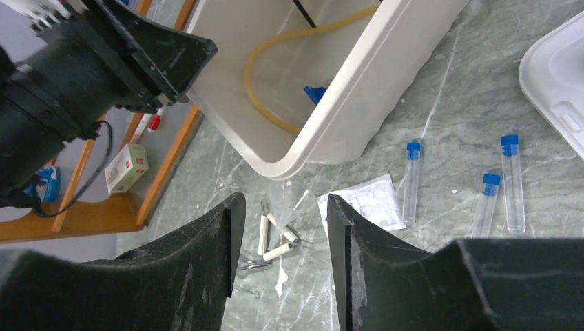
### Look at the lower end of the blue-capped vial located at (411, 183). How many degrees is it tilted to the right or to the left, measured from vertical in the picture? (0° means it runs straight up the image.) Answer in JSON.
{"direction": "left", "degrees": 5}

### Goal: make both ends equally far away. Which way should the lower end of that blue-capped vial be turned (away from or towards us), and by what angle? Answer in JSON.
{"turn": "away", "degrees": 2}

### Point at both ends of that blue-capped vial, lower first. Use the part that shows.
(407, 226) and (414, 141)

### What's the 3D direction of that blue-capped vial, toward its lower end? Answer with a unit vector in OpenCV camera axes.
x=-0.11, y=0.99, z=-0.06

